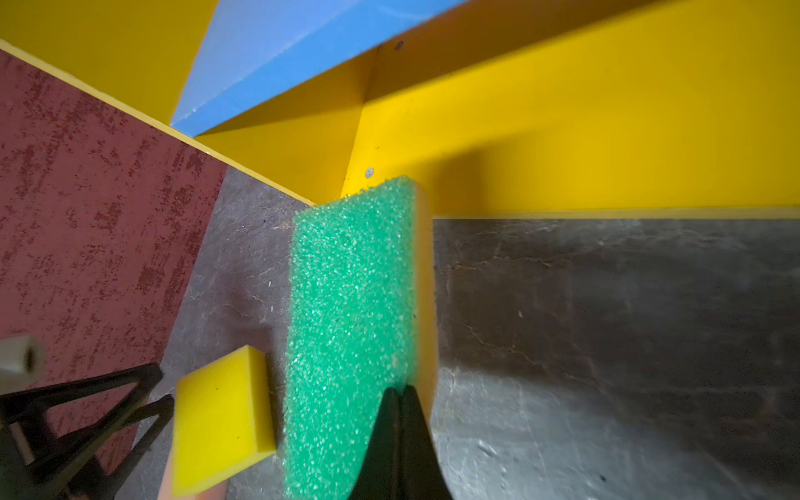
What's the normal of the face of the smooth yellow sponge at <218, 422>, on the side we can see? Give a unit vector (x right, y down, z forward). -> (-0.22, -0.48, -0.85)
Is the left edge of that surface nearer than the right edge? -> no
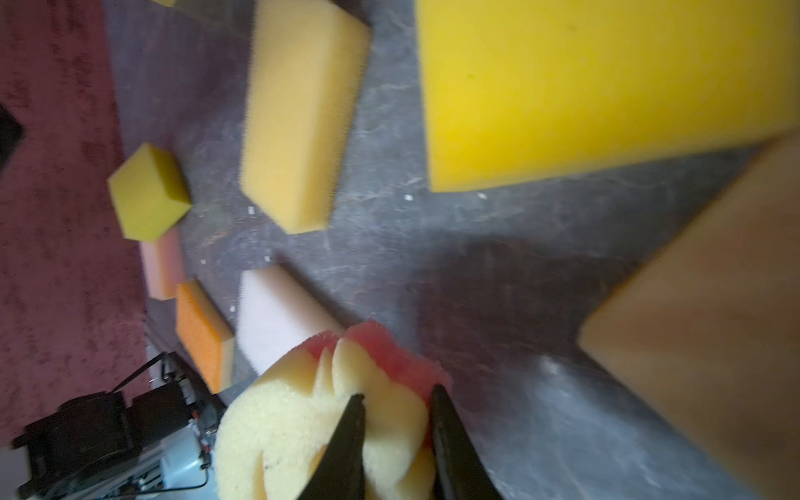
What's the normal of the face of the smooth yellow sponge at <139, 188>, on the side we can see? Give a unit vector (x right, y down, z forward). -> (-0.27, -0.09, -0.96)
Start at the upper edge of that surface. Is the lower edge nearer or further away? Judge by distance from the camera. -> nearer
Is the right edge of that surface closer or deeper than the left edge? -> closer
